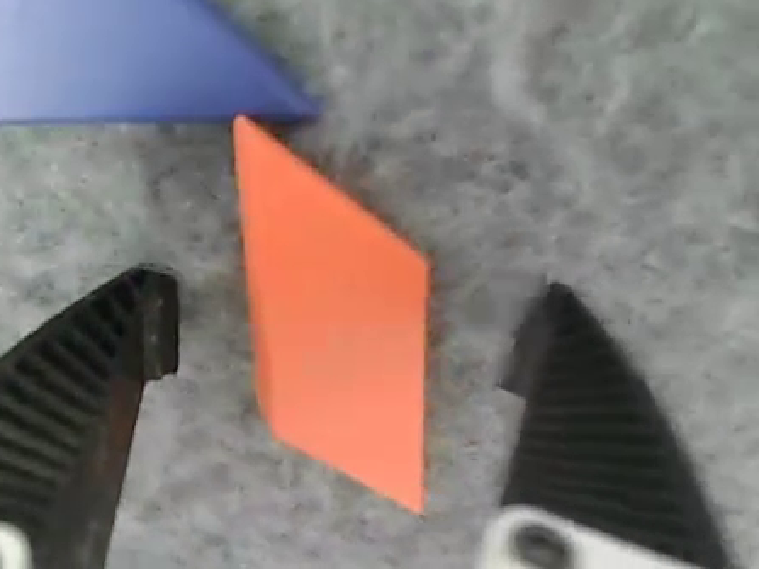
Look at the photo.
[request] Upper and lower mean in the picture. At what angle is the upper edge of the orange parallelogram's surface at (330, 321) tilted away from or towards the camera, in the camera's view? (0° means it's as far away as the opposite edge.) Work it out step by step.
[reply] Normal (right, down, forward): x=0.22, y=0.48, z=-0.85
Result: towards the camera by 32 deg
